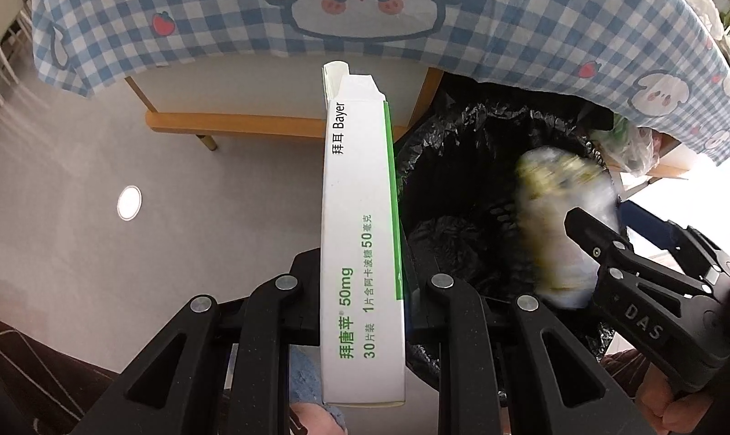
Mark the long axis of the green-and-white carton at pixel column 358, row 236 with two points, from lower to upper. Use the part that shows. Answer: column 363, row 407 and column 354, row 60
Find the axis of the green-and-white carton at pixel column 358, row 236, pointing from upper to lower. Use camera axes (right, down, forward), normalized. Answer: (0.03, 0.94, -0.33)
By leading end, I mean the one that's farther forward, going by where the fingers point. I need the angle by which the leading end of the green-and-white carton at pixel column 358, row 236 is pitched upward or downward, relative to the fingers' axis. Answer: Upward by 44 deg.
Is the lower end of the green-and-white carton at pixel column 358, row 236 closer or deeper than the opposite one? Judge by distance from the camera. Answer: Closer.
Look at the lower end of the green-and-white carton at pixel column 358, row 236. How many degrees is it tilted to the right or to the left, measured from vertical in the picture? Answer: To the right by 1 deg.
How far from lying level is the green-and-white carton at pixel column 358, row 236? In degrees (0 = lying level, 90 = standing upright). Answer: 6 deg.
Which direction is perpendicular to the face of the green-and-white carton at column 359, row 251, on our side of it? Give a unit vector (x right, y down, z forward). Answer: (0.02, -0.33, -0.94)
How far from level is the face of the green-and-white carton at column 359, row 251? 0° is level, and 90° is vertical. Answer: 6 deg.
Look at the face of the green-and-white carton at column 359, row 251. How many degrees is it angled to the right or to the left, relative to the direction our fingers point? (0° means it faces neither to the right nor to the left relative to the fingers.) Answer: 0 deg.
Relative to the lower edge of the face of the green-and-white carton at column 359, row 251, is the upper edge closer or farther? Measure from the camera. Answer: Farther.
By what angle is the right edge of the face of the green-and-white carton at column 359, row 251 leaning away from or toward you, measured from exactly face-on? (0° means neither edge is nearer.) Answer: 0 deg.
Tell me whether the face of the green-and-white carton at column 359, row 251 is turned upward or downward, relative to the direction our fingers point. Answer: Upward.
